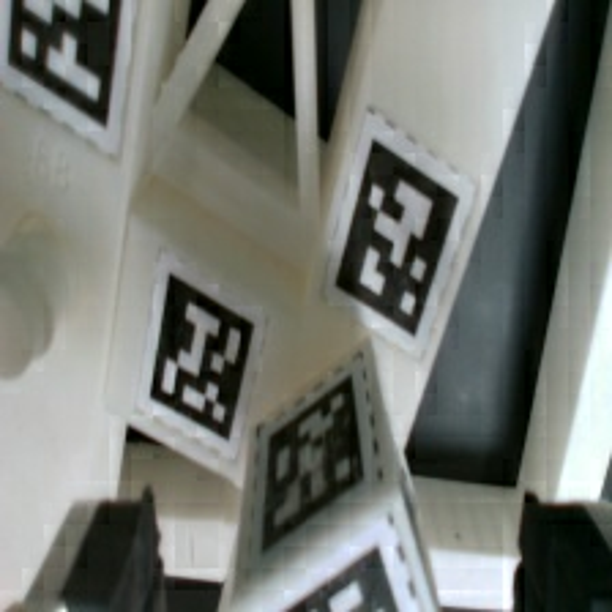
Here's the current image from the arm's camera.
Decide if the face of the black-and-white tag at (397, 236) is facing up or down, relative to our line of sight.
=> down
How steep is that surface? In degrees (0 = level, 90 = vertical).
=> 2 degrees
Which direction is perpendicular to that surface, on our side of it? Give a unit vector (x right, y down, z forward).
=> x=-0.03, y=0.42, z=-0.90
